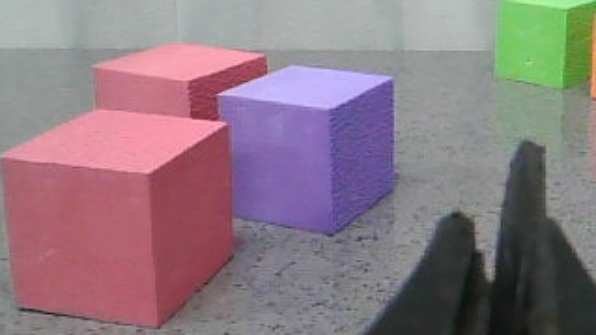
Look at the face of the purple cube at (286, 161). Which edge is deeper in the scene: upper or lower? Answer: The lower edge
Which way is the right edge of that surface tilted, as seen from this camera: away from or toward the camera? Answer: Toward the camera
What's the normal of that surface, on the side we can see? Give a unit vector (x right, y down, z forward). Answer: x=-0.53, y=0.32, z=-0.79
